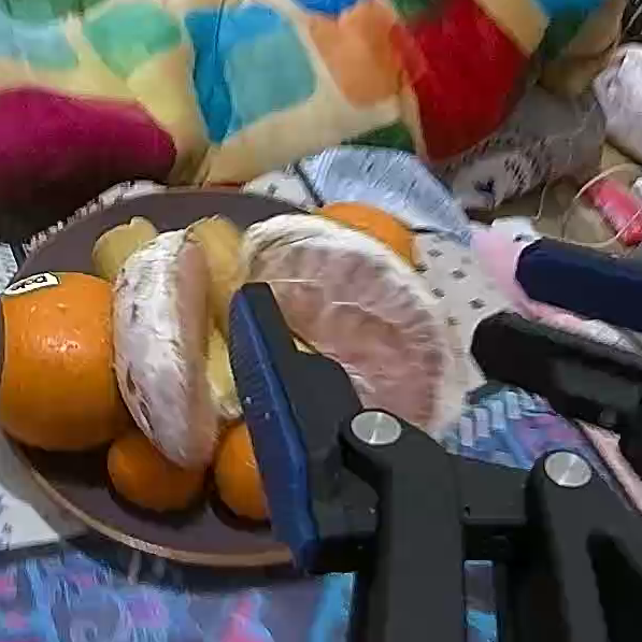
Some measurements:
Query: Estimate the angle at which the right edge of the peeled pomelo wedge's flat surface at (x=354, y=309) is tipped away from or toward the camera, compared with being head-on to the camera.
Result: away by 9 deg
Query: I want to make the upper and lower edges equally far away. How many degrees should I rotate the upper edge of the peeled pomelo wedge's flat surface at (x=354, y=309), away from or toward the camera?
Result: turn it toward the camera by 3 deg
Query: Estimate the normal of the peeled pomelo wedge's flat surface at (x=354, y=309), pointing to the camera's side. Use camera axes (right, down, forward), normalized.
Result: [0.10, -0.04, -0.99]
